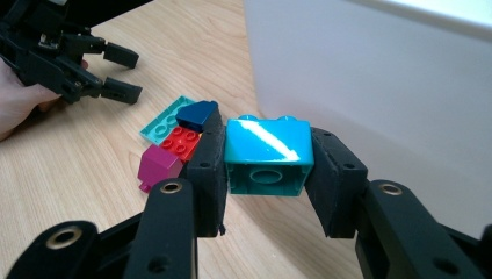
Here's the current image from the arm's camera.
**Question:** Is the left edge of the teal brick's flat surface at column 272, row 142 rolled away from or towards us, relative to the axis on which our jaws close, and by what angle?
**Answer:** 5 deg away

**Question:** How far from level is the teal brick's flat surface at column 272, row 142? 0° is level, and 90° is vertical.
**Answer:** 8 deg

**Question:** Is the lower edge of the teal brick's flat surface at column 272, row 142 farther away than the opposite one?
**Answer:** no

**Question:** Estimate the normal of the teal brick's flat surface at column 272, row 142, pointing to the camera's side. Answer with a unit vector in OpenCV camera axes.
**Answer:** (-0.07, -0.52, -0.85)

